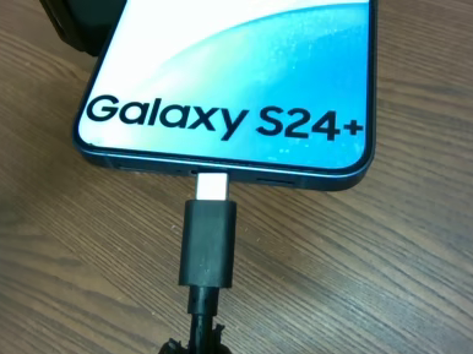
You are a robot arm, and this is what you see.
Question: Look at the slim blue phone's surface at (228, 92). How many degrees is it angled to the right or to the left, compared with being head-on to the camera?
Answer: left by 3°

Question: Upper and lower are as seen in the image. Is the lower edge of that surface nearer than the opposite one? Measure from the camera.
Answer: yes

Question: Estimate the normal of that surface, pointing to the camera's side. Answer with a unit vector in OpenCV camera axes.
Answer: (-0.02, -0.45, -0.89)

